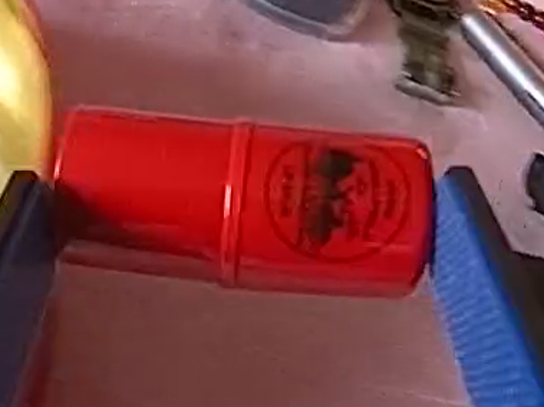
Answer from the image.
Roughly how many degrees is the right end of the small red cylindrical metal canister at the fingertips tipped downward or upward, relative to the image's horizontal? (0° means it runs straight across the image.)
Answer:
Downward by 6 degrees.
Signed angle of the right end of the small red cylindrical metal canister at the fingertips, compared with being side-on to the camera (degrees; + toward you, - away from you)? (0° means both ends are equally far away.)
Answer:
4
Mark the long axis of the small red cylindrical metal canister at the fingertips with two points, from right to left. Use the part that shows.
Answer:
(434, 225) and (50, 185)
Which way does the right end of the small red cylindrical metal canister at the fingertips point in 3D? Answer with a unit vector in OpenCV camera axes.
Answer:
(0.99, 0.10, -0.04)
